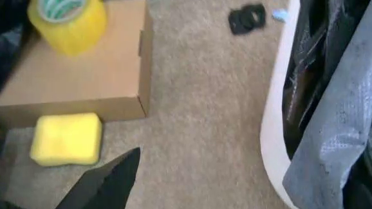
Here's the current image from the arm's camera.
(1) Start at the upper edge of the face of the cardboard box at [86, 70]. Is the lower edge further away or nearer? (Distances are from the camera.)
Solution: nearer
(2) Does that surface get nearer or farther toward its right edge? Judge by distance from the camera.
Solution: nearer
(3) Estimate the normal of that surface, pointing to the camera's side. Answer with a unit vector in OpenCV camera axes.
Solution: x=-0.09, y=-0.54, z=-0.84
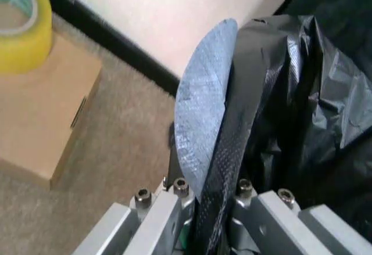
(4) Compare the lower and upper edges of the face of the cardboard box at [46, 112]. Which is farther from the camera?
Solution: the upper edge
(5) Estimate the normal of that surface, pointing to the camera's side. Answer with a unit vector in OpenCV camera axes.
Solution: x=0.53, y=-0.40, z=-0.75
